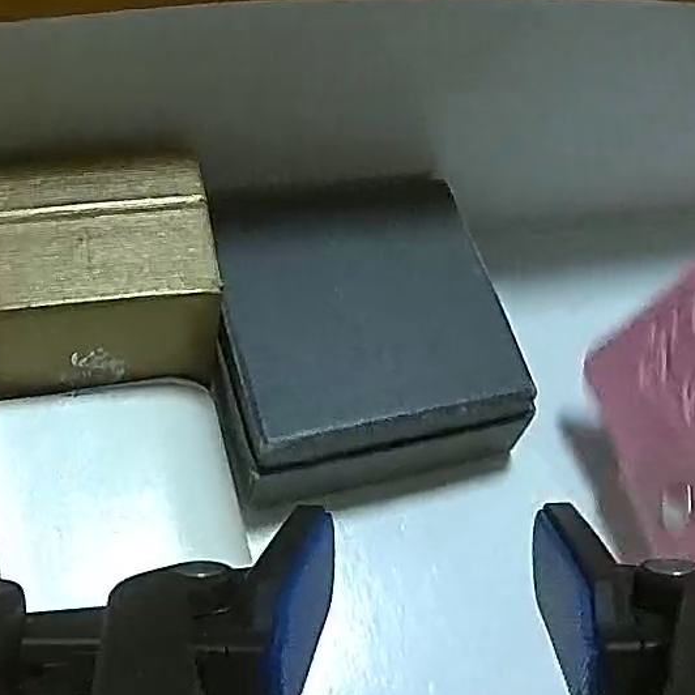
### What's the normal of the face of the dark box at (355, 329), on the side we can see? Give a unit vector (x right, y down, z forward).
x=0.19, y=-0.52, z=-0.84

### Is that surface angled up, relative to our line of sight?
Yes.

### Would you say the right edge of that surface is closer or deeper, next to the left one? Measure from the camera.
Deeper.

